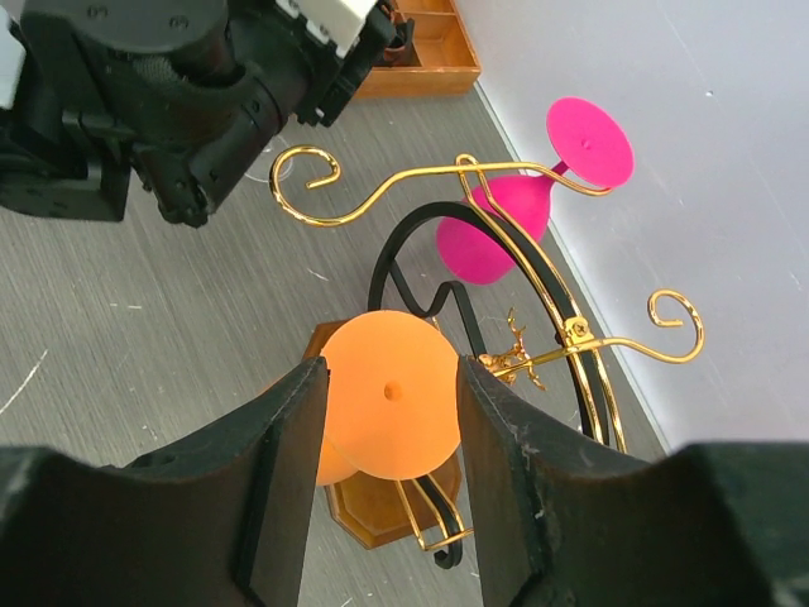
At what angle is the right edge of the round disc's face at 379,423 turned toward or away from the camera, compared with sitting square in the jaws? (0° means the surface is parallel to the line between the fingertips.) Away from the camera by 21 deg.
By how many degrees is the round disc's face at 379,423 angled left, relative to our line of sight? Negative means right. -19
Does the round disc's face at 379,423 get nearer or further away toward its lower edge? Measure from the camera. Nearer.
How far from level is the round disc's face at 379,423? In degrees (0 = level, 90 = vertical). 4 deg.
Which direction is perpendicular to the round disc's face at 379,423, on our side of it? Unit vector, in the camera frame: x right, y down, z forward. (0.37, -0.36, -0.86)
